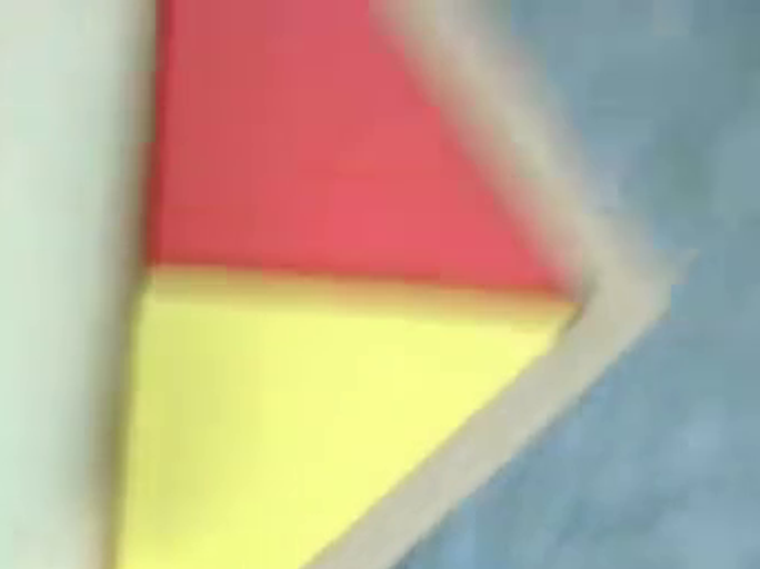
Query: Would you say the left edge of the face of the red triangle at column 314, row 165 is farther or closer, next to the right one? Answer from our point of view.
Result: Closer.
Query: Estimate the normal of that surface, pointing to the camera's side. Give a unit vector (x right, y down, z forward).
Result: [0.39, -0.05, -0.92]
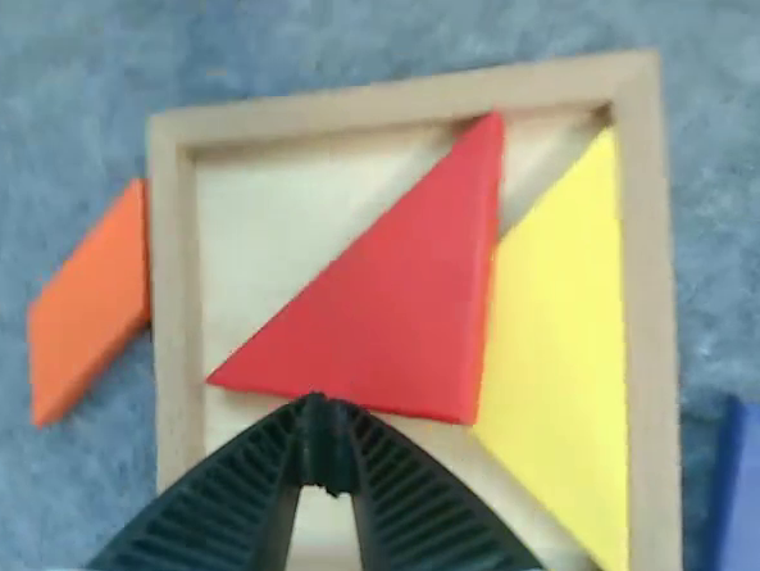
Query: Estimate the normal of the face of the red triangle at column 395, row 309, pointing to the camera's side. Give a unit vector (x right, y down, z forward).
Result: [-0.27, -0.12, -0.95]
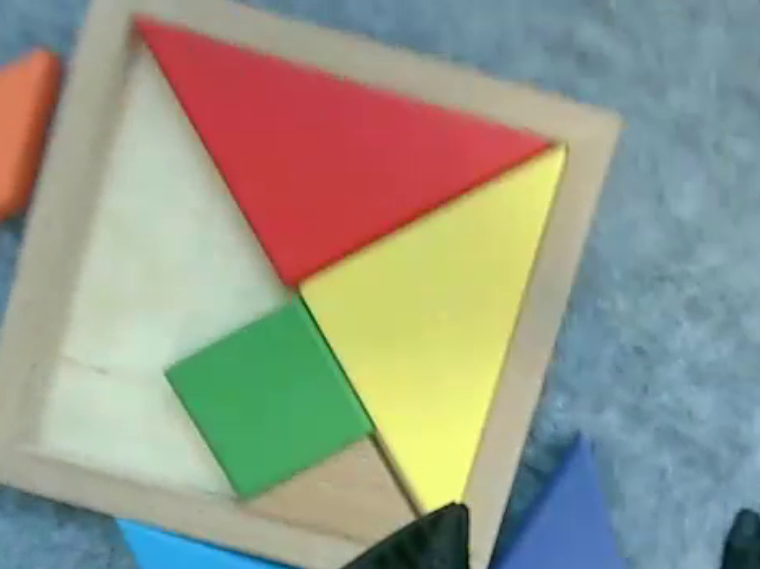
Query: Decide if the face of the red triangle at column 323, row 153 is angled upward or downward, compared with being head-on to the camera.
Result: Up.
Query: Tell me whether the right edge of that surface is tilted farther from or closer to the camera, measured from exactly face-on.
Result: Closer.
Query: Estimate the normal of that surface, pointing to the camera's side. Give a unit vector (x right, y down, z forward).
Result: [-0.14, -0.08, -0.99]
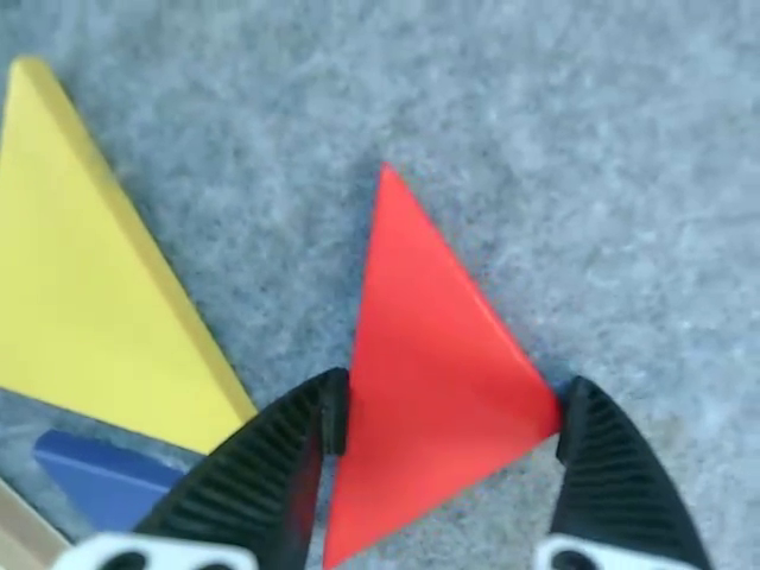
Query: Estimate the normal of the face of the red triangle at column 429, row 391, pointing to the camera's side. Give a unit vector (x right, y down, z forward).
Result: [-0.09, 0.30, -0.95]
